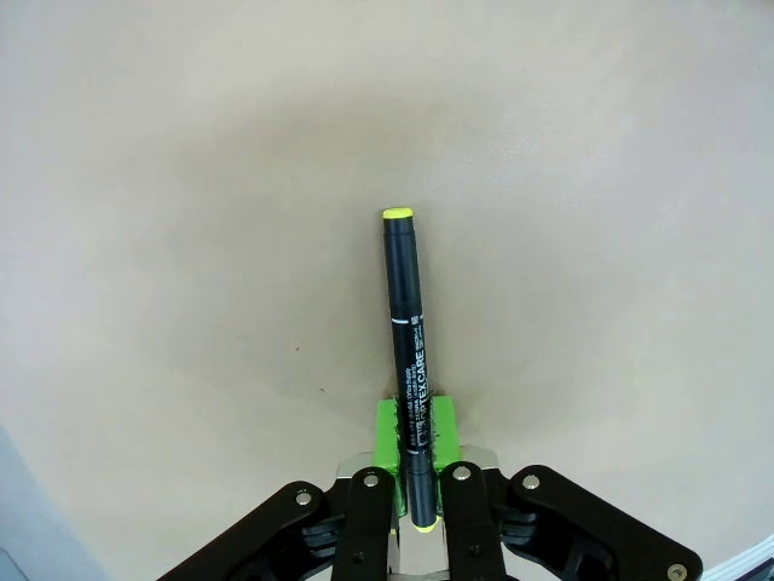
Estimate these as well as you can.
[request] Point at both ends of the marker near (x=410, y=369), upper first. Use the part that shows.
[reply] (x=396, y=208) and (x=422, y=531)
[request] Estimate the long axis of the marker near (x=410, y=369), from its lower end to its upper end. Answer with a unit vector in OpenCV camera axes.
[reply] (-0.09, -0.99, -0.12)
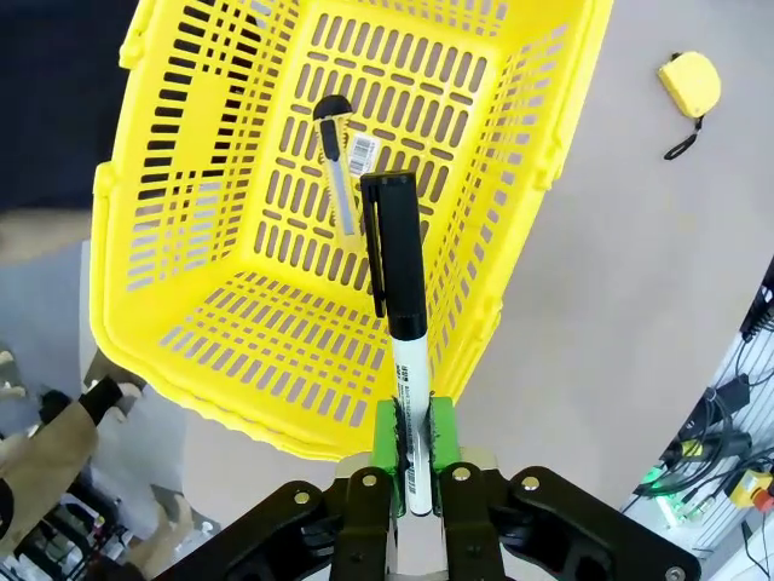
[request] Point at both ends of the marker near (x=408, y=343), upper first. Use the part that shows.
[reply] (x=388, y=172) and (x=426, y=514)
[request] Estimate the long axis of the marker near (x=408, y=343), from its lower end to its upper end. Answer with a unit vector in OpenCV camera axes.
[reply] (-0.12, -0.94, -0.31)
